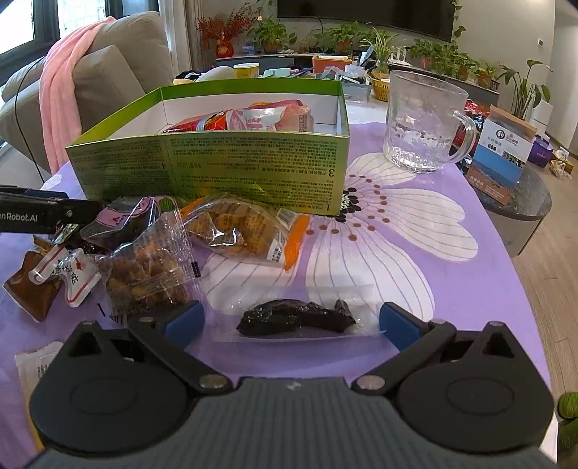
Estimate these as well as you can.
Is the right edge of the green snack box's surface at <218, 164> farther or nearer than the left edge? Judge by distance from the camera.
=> Nearer
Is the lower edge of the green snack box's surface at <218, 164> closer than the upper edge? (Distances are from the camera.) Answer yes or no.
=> No
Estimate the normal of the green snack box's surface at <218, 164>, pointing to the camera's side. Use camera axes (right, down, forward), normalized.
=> (-0.14, 0.70, -0.70)
